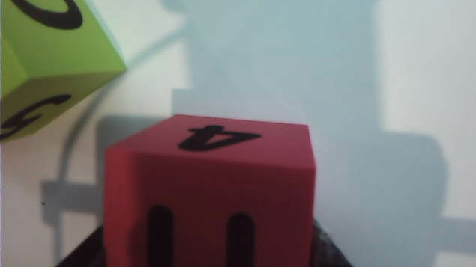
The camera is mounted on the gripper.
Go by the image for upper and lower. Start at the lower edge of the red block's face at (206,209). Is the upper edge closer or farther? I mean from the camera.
Closer
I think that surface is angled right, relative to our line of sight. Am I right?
No
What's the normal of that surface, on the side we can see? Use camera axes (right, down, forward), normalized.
[-0.15, 0.20, -0.97]
